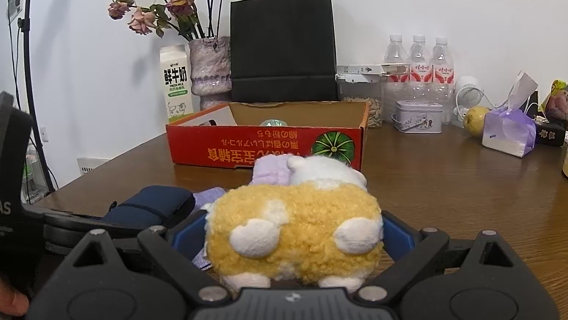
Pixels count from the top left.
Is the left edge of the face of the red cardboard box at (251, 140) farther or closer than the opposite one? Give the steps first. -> Normal (right, down, forward): x=-0.31, y=0.41, z=-0.86
Result: Farther.
